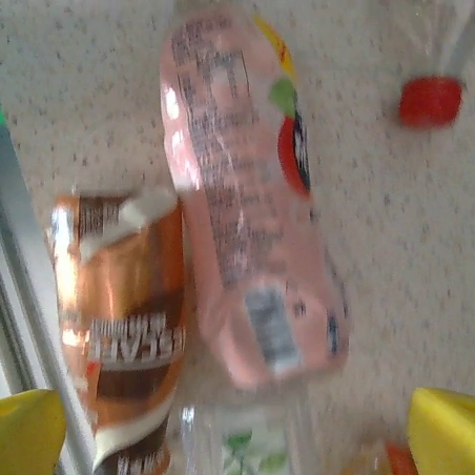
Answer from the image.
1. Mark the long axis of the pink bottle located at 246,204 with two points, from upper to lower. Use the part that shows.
210,5 and 279,384
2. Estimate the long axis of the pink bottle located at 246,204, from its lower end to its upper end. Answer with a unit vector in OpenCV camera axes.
(-0.18, -0.98, 0.08)
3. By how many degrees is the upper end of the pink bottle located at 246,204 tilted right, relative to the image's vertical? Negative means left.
-10
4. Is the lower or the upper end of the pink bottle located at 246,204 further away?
Upper.
